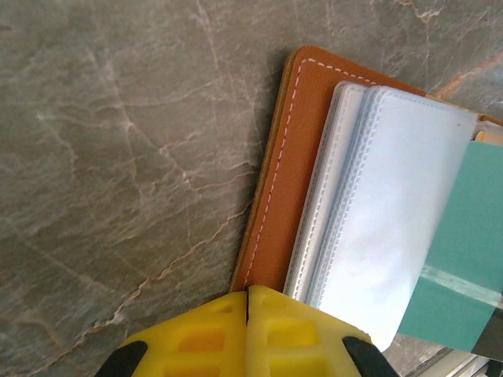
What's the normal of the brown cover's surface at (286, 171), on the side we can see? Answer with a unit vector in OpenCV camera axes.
x=0.39, y=0.34, z=-0.86
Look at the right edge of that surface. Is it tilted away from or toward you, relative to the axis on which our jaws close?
Away
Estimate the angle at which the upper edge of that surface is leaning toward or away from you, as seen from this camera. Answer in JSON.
{"direction": "toward", "degrees": 19}
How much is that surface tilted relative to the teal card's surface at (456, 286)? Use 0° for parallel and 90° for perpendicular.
29°
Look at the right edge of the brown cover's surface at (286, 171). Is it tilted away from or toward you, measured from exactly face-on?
Away
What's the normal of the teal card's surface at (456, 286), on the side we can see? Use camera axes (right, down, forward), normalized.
x=-0.12, y=0.36, z=-0.93
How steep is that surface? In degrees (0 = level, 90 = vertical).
37°
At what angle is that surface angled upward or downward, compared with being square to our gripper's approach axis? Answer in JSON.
{"direction": "up", "degrees": 5}
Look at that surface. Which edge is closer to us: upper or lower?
Upper
